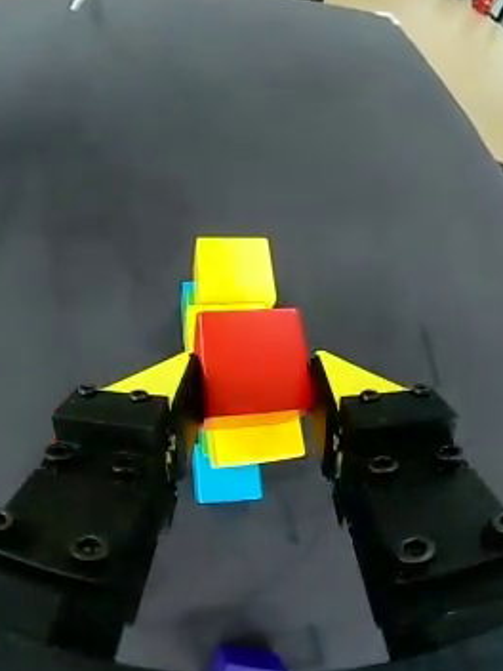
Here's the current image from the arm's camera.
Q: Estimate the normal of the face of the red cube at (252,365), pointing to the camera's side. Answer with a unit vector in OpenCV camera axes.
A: [0.07, -0.28, -0.96]
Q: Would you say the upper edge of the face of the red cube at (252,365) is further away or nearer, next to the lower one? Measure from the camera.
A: Further away
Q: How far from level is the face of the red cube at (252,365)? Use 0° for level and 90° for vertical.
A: 7°
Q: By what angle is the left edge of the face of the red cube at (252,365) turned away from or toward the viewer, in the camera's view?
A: Toward the viewer by 4°
